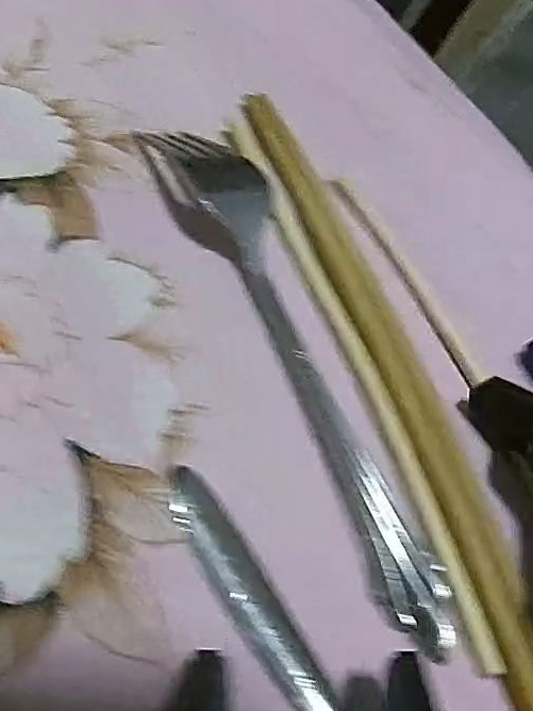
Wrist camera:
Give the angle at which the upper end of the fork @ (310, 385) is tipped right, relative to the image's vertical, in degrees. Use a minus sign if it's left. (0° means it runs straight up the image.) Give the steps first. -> Ends: upper (170, 116); lower (443, 660)
Result: -27
